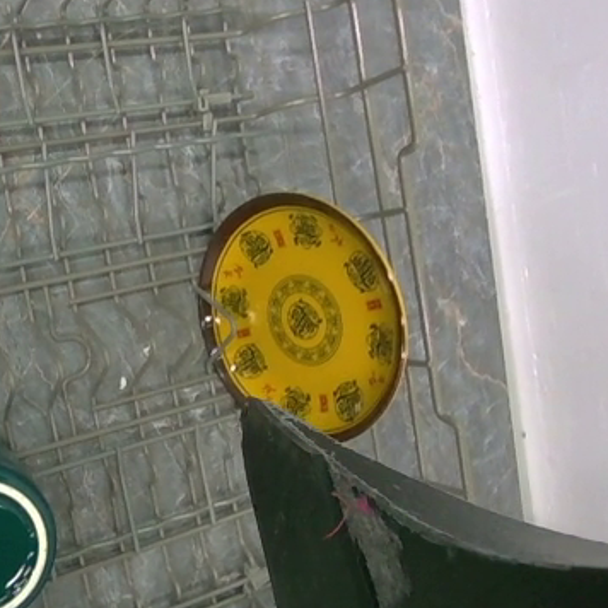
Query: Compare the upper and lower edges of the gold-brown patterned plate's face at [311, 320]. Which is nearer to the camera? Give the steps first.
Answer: Normal (right, down, forward): (-0.63, 0.19, -0.75)
Result: the upper edge
